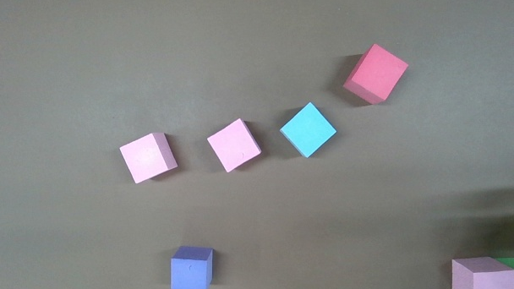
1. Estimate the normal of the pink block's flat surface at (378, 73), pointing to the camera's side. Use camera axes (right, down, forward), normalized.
[-0.05, 0.01, -1.00]
